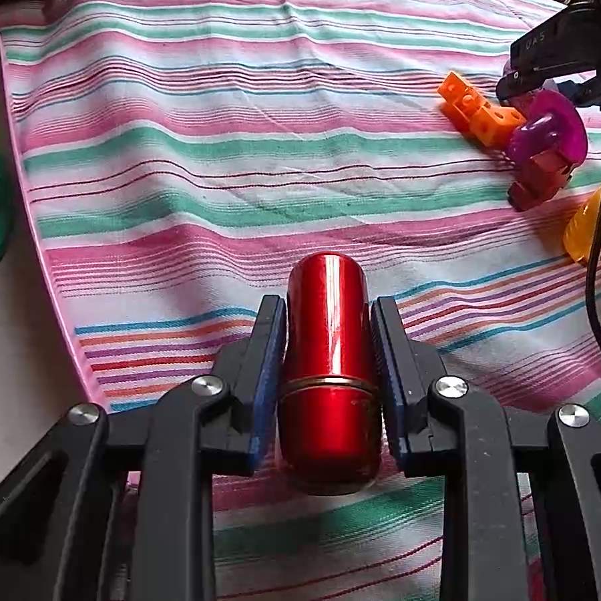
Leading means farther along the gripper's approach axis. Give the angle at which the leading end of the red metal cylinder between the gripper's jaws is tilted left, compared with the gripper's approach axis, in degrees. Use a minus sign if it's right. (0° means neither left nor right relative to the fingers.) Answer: 0
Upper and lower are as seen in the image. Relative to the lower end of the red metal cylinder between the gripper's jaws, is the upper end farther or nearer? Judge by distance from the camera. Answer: farther
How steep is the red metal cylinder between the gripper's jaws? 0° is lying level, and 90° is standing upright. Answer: 4°
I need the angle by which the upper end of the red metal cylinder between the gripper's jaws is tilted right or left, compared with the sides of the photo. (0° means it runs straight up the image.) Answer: 0°
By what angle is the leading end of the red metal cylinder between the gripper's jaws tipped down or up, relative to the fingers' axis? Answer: up by 29°
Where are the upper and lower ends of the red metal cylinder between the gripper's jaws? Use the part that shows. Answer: <329, 253> and <330, 493>
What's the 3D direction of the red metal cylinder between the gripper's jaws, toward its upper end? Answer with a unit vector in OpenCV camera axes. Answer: (0.04, -0.85, 0.52)
